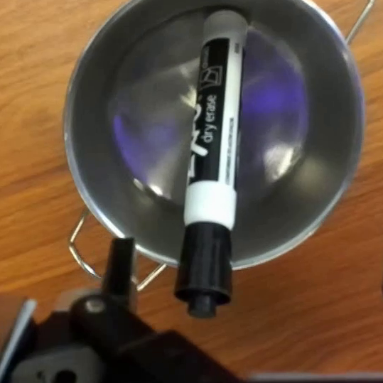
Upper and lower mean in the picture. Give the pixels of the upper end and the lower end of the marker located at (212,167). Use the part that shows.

(223,9) and (202,317)

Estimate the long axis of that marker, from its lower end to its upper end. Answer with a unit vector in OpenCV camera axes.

(0.08, -0.94, 0.32)

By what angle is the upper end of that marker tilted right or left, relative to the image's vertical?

4° right.

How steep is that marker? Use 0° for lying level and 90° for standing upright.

30°.

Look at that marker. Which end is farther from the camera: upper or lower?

The upper end.

